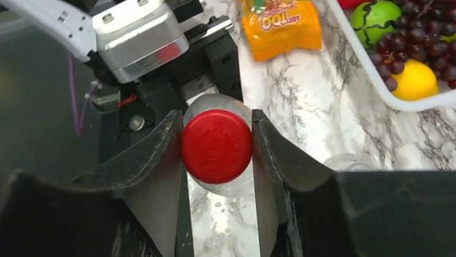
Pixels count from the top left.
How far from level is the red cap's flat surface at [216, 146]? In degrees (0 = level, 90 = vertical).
25 degrees
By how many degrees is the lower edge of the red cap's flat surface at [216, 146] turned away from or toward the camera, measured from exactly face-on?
away by 6 degrees
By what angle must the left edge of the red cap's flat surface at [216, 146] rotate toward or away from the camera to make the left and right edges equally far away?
turn it toward the camera by 3 degrees
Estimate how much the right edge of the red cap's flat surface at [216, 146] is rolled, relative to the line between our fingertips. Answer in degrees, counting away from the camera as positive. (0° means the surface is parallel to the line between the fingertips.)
-1
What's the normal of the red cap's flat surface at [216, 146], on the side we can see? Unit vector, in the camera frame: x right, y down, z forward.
[-0.02, 0.05, -1.00]
